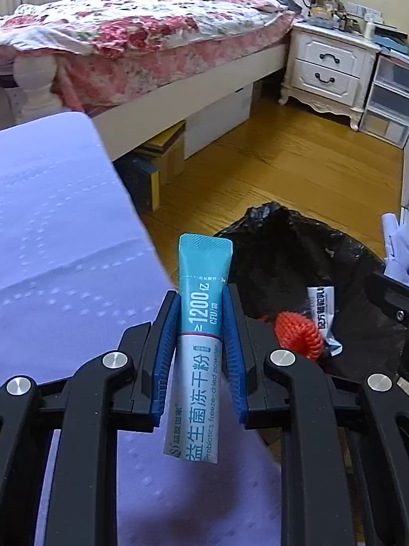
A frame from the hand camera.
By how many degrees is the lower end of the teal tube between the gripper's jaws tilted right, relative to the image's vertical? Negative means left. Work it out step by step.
Ends: lower (188,461); upper (208,235)
Result: -5

